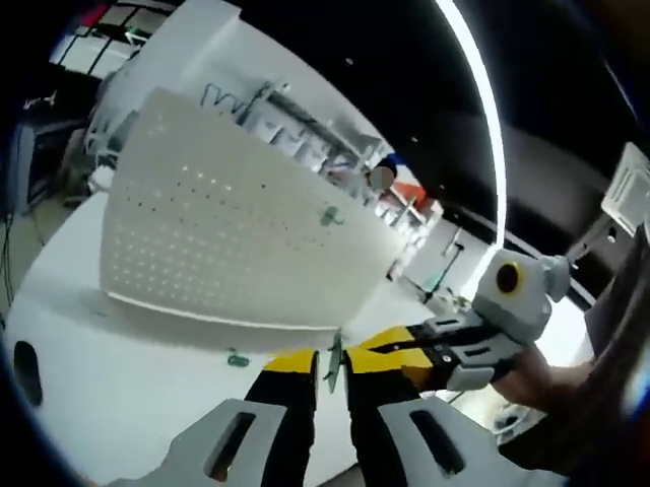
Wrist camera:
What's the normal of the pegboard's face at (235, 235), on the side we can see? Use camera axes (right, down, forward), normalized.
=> (0.50, 0.48, -0.72)
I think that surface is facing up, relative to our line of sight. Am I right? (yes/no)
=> no
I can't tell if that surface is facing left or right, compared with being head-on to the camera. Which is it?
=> right
